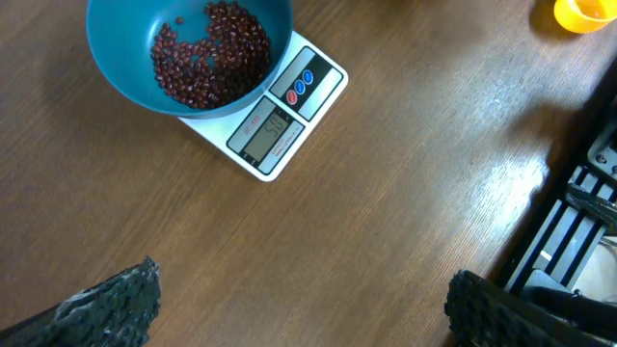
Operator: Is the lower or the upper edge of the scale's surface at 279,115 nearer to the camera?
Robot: lower
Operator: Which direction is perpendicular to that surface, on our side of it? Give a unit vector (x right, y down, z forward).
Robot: x=0.13, y=-0.08, z=-0.99
